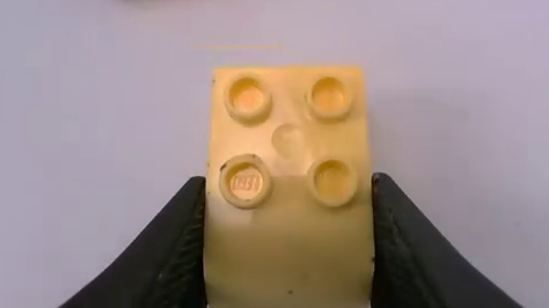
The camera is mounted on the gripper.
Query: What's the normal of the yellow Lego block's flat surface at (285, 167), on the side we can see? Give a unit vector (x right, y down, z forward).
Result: (-0.03, -0.11, -0.99)
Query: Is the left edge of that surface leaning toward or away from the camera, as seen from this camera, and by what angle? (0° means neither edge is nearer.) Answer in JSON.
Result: {"direction": "none", "degrees": 0}
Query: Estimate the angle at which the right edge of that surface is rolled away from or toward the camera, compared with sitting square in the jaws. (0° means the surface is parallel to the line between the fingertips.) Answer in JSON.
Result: {"direction": "away", "degrees": 1}
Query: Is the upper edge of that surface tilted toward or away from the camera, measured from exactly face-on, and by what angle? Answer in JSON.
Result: {"direction": "away", "degrees": 5}
